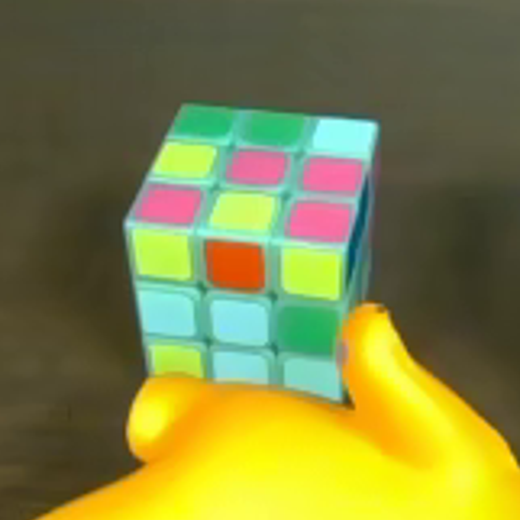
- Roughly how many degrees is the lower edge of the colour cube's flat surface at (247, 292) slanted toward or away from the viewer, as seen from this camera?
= 40° away from the viewer.
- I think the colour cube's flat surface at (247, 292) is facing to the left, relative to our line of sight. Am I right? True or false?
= True.
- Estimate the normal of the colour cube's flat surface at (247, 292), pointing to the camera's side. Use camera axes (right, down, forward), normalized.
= x=-0.23, y=0.60, z=-0.77
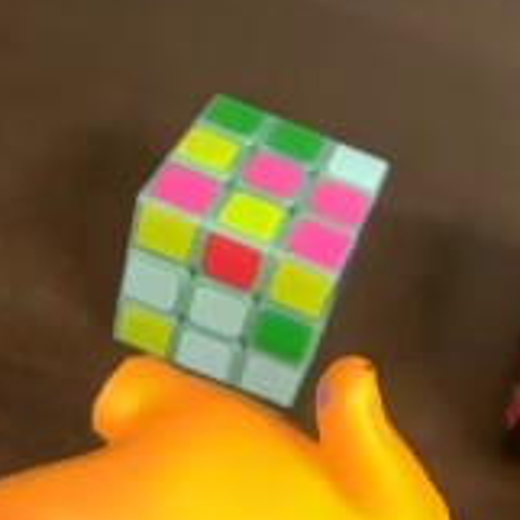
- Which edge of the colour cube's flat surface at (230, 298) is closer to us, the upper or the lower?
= The upper edge.
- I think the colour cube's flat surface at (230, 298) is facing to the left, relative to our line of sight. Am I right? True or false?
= True.
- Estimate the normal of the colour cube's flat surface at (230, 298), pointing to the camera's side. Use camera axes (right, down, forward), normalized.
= x=-0.33, y=0.59, z=-0.73
